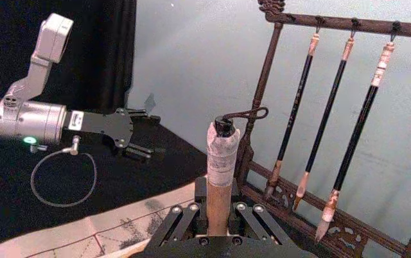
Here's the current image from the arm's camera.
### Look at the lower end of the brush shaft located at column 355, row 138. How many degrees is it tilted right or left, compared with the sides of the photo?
Left by 20°

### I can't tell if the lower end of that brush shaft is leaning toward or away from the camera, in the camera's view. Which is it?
Away

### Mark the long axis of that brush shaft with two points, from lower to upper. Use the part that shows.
column 336, row 189 and column 374, row 86

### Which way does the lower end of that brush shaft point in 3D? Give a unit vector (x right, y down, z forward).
x=-0.21, y=0.93, z=0.31

